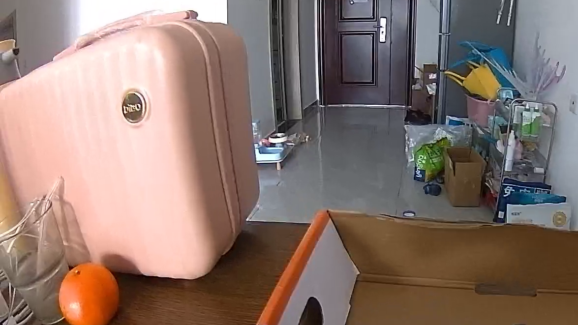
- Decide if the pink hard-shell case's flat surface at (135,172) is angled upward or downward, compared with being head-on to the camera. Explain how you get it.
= Normal (right, down, forward): (-0.23, 0.37, -0.90)
Result: downward
